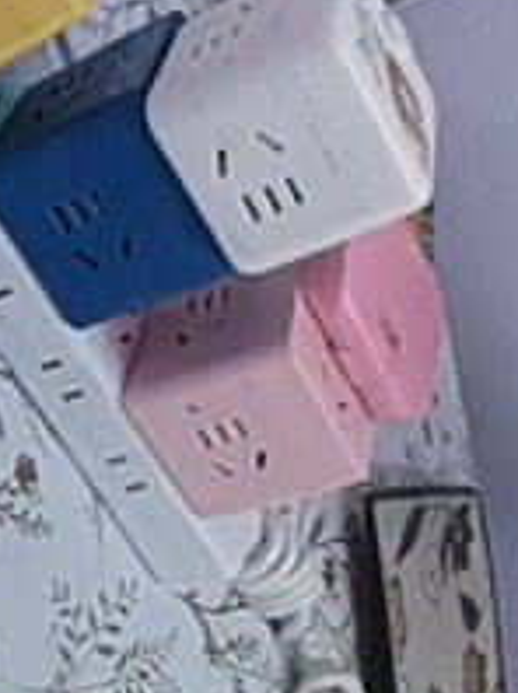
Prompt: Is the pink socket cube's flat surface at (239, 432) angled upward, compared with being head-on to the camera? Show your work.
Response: Normal (right, down, forward): x=-0.14, y=0.66, z=-0.74
Result: No

